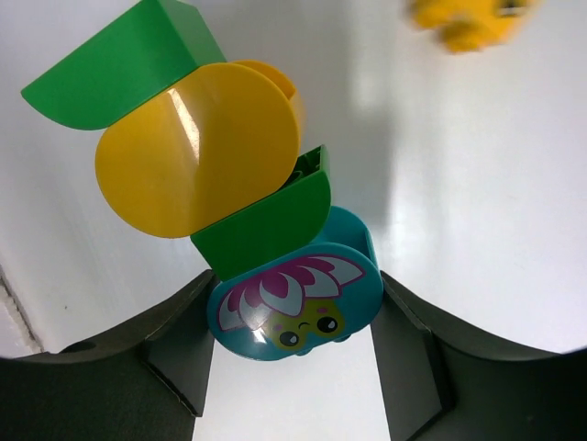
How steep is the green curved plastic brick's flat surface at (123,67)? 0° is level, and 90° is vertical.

2 degrees

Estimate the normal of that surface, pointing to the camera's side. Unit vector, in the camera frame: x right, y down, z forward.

x=-0.07, y=0.40, z=-0.92

